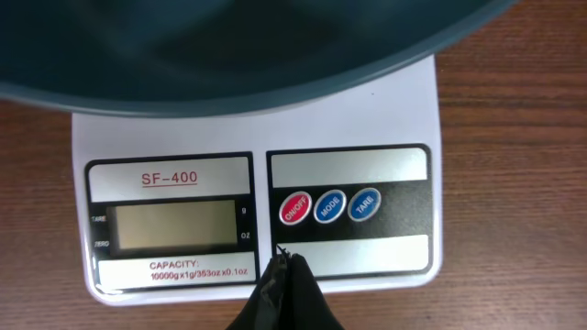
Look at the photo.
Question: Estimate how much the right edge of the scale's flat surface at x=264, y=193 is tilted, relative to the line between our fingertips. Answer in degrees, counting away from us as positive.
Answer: 2

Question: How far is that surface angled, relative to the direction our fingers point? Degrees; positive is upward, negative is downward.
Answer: 23

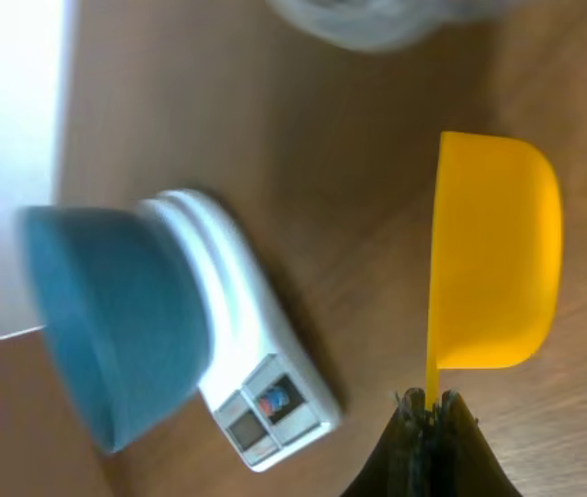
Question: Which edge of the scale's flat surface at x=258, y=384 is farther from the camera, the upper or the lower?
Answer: the lower edge

